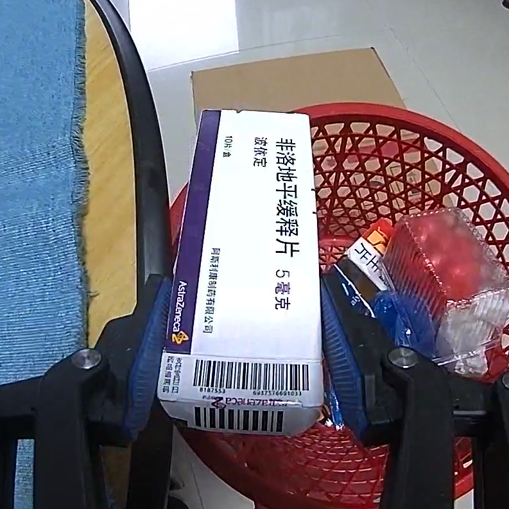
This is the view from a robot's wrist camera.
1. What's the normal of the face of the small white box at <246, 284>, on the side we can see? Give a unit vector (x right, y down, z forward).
[0.01, -0.47, -0.88]
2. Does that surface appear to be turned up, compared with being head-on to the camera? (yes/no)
Yes.
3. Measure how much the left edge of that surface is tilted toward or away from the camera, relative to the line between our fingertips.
2° away.
